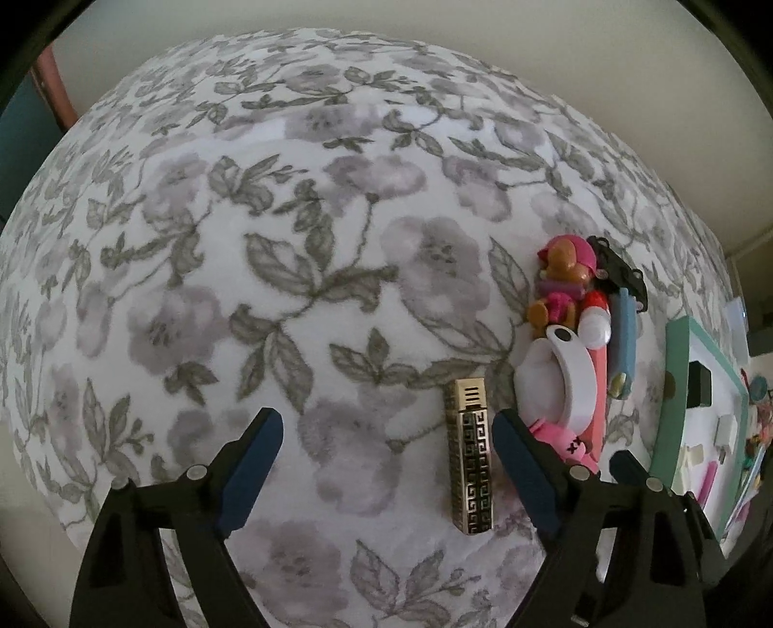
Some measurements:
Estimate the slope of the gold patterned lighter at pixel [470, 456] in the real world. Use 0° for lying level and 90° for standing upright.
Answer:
2°
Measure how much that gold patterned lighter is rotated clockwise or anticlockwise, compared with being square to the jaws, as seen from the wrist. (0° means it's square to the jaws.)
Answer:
5° anticlockwise
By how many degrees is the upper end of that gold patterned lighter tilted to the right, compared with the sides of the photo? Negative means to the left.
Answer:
-4
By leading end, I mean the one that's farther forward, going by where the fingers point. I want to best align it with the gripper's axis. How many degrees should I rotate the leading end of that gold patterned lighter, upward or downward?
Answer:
turn it 59° down
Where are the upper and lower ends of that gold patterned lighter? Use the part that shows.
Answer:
[462, 378] and [474, 534]
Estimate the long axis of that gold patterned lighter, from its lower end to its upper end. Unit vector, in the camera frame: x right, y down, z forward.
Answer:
[-0.08, -0.94, 0.33]
